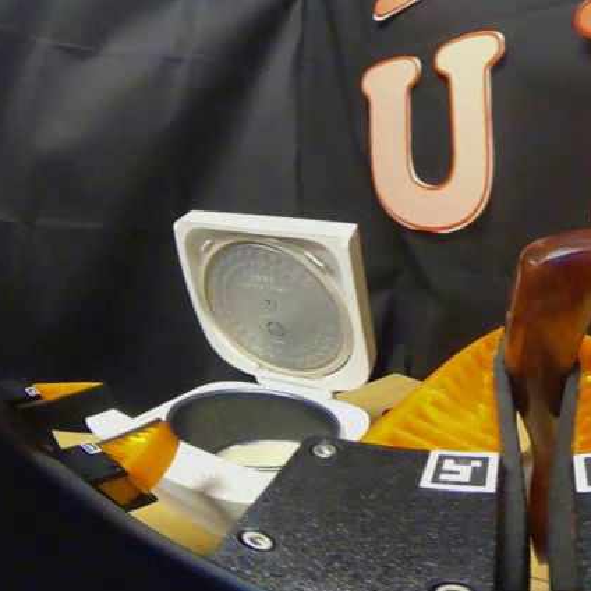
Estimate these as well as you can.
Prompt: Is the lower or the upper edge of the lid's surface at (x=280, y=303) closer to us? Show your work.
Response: Normal (right, down, forward): x=-0.37, y=0.40, z=-0.84
Result: upper

